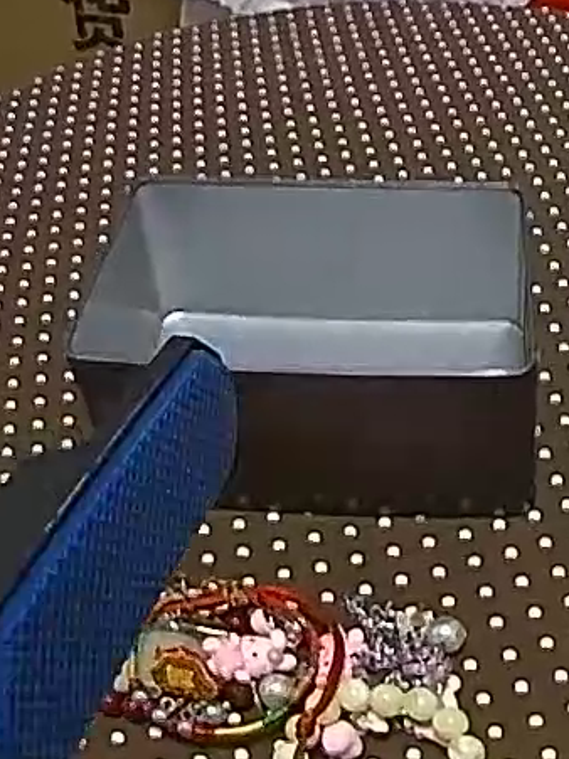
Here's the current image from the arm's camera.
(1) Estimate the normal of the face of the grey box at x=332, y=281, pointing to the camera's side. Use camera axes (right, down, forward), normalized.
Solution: [-0.14, -0.71, -0.69]
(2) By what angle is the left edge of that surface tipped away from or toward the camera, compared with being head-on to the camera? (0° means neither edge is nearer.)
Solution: Away from the camera by 9°.
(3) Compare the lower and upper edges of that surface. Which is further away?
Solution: The upper edge.
